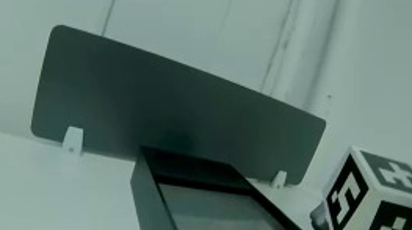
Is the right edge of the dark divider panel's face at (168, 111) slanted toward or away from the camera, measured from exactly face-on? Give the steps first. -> Normal (right, down, forward): (0.39, 0.26, -0.88)
Result: Away from the camera
